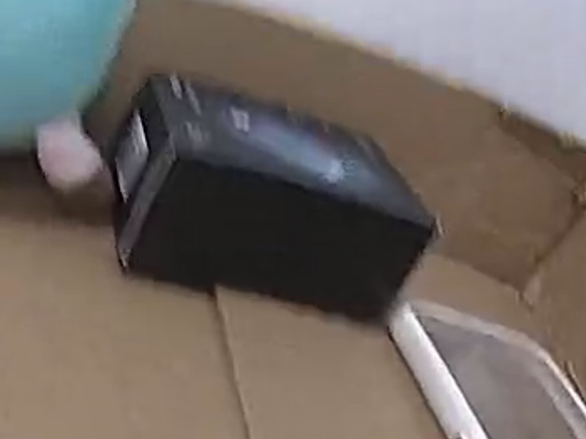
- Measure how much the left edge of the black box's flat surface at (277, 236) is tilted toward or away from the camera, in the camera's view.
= 13° toward
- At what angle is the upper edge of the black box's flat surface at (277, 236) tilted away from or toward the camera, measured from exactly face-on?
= 25° toward
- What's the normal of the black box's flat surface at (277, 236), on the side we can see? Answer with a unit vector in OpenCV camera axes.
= [0.22, 0.40, -0.89]
